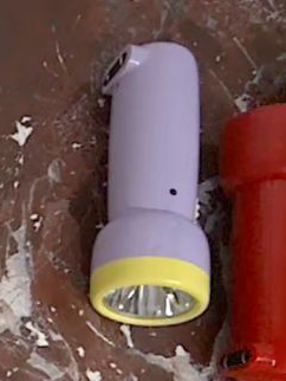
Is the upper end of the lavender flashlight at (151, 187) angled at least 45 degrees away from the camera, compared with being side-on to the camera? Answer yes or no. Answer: no
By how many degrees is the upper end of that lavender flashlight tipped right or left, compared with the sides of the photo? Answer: right by 3 degrees
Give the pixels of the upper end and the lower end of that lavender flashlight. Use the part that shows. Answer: (158, 42) and (145, 325)
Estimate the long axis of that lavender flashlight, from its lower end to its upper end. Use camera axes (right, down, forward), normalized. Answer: x=0.02, y=-0.84, z=0.54
